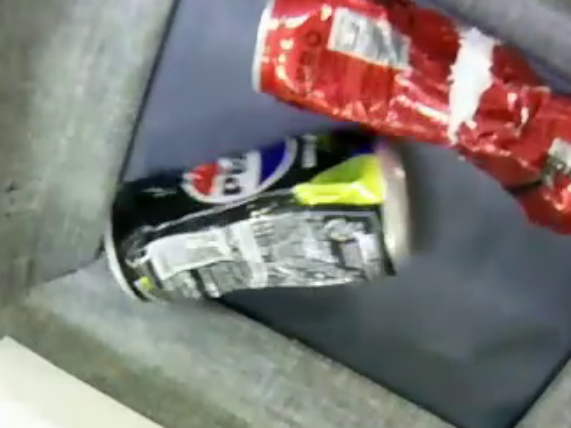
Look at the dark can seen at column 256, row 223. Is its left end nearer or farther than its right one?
Farther
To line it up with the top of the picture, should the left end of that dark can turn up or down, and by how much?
Turn it 11 degrees up
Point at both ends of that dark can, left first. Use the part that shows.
column 106, row 255 and column 407, row 195
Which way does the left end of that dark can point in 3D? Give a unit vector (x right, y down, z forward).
[-0.91, 0.19, 0.36]
